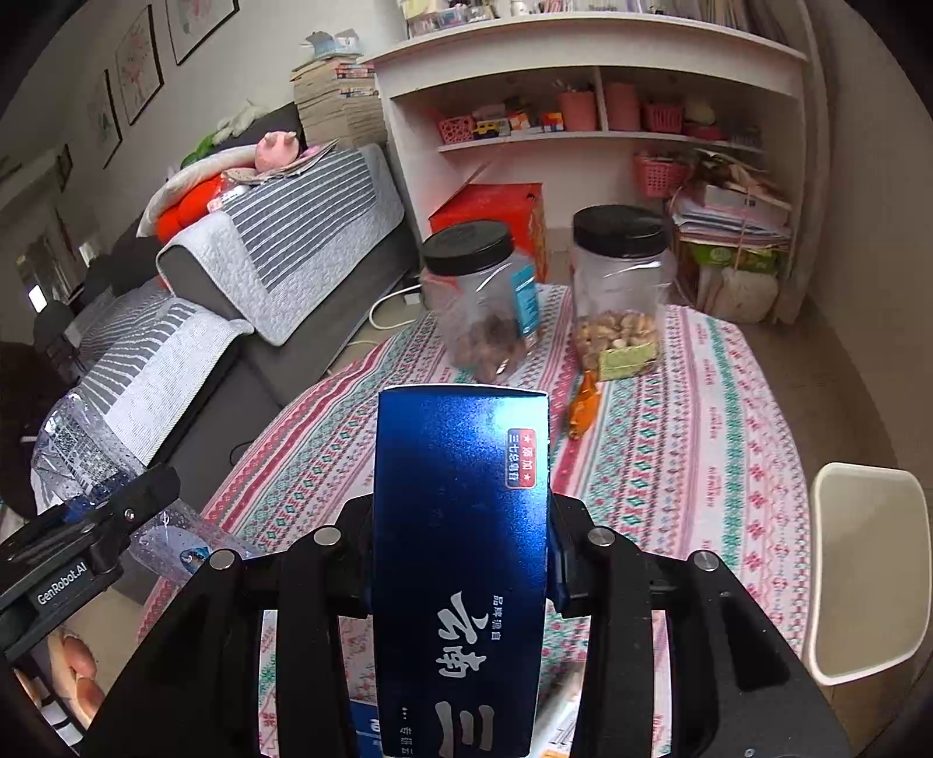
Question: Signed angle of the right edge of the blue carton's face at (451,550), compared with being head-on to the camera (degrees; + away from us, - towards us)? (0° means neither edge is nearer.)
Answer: 1

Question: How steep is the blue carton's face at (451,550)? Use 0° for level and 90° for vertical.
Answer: 32°

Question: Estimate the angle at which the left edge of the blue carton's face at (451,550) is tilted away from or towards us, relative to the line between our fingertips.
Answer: towards by 3°

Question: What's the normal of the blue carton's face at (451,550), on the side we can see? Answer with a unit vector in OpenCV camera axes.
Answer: (0.05, -0.30, -0.95)

